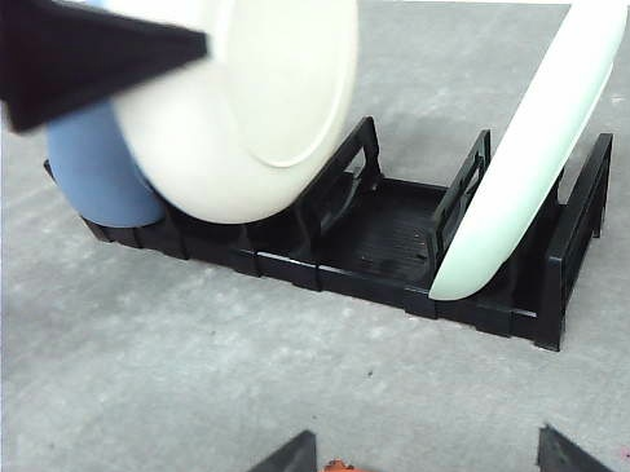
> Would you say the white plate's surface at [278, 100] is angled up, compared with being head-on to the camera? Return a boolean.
False
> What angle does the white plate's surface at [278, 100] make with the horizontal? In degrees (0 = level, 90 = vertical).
87 deg.
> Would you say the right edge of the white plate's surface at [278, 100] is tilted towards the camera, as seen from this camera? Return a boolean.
False
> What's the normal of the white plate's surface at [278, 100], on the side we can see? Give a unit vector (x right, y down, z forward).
x=0.75, y=0.30, z=-0.59
